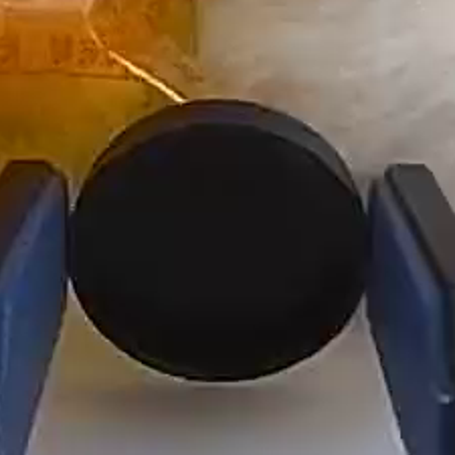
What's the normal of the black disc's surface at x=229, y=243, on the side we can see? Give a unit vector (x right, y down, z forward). (-0.06, 0.29, -0.95)
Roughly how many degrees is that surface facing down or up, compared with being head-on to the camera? 18 degrees down.
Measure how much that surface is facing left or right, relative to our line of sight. 3 degrees left.
